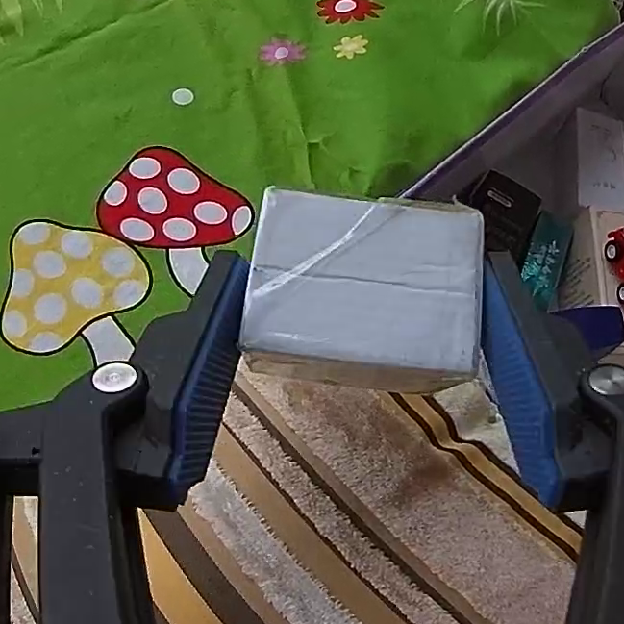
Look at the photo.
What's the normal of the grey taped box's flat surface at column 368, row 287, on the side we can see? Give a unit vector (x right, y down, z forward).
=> (0.01, -0.20, -0.98)
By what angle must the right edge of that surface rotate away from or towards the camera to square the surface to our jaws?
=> Turn it 4 degrees towards the camera.
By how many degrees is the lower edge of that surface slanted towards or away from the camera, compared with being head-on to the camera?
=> 14 degrees towards the camera.
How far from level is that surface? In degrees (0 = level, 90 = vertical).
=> 8 degrees.
